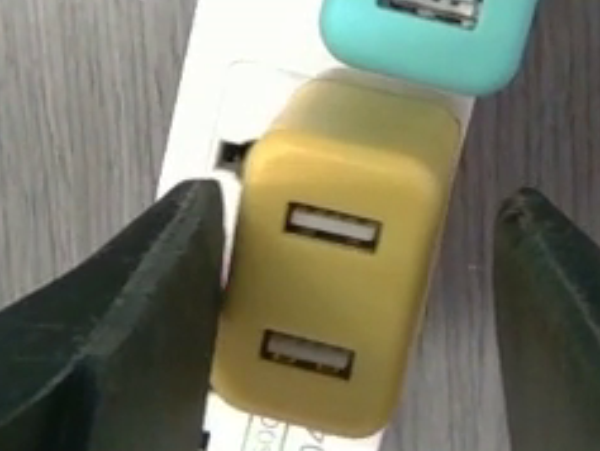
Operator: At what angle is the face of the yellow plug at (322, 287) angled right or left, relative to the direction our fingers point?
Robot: 5° left.
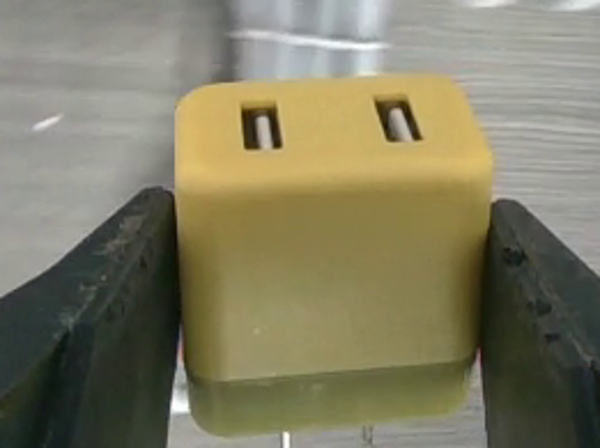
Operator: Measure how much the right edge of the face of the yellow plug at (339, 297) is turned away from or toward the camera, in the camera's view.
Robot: 6° away from the camera.
